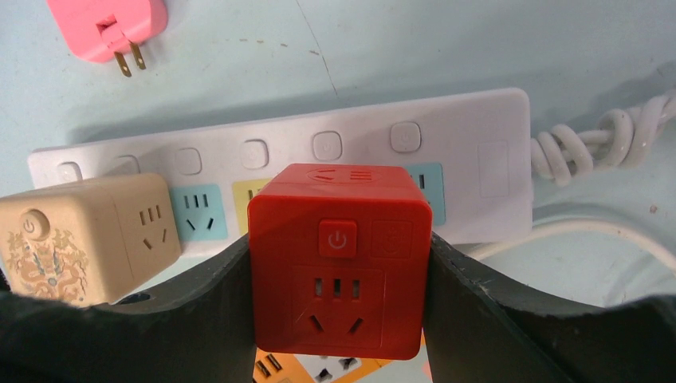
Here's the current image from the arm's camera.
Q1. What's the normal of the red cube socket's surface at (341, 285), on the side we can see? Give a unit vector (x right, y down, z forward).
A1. [-0.06, 0.16, -0.98]

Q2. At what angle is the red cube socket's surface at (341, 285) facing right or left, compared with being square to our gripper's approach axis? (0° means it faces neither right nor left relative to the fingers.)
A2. 4 degrees left

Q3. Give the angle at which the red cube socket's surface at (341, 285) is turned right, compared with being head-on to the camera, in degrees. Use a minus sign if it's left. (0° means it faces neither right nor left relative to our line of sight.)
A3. -3

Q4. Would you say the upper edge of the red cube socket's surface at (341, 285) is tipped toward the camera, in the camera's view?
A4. Yes

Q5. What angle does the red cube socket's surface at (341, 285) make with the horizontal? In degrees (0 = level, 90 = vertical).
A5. 6 degrees

